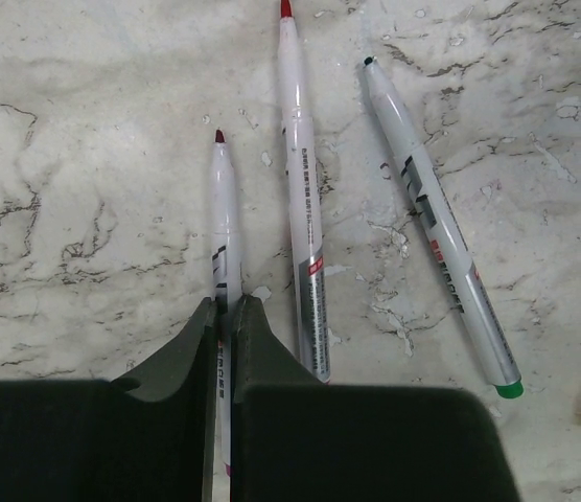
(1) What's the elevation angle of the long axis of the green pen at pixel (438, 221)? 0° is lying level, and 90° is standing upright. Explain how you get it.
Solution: Ends: upper (366, 58); lower (515, 398)
Axis, lower to upper (right, down, forward): x=-0.45, y=-0.86, z=-0.22
Up: x=0.06, y=0.25, z=-0.97
Result: 2 degrees
